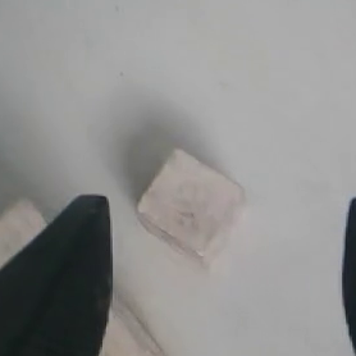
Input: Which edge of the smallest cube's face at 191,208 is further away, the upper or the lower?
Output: the upper edge
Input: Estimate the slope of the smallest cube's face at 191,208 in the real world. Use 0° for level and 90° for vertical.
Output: 2°
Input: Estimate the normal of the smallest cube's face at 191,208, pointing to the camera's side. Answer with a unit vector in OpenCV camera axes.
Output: [-0.14, -0.24, -0.96]
